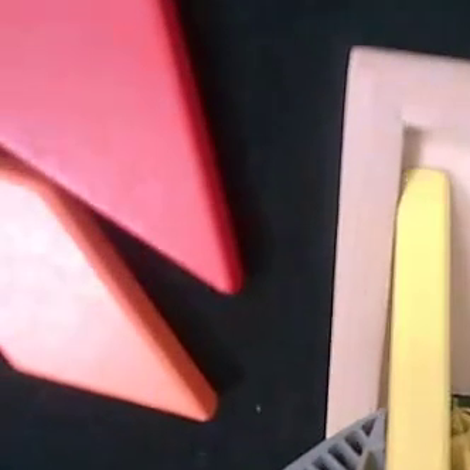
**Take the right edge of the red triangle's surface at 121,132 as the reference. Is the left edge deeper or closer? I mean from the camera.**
Deeper.

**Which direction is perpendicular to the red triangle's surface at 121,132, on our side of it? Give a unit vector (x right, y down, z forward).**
x=-0.29, y=0.25, z=-0.92

